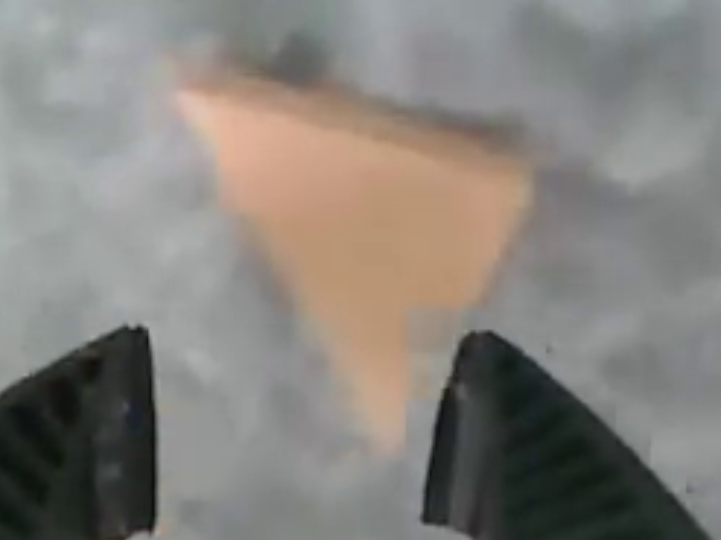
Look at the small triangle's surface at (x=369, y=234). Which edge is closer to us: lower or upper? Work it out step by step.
Normal (right, down, forward): [-0.04, 0.59, -0.81]
Result: Upper.
